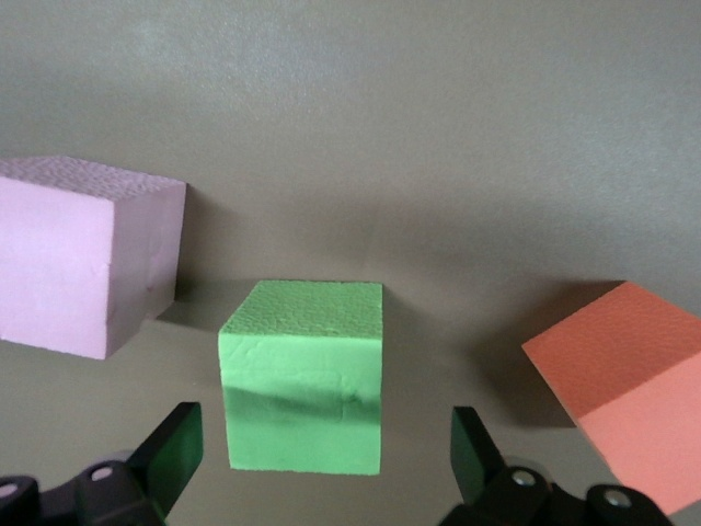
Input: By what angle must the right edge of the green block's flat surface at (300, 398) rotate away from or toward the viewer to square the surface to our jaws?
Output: Turn it away from the viewer by 2°
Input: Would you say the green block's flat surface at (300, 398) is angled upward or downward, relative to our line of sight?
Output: Downward
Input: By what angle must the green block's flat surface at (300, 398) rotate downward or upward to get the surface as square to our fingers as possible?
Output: Turn it upward by 9°
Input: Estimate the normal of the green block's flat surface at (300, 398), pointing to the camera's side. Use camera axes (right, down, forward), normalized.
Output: (-0.05, 0.24, -0.97)
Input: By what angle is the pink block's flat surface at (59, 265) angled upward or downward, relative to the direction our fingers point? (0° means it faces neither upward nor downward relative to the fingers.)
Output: Downward by 11°
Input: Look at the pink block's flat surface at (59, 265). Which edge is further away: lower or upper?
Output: The lower edge
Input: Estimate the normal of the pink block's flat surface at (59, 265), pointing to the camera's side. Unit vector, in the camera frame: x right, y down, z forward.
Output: (-0.02, 0.27, -0.96)
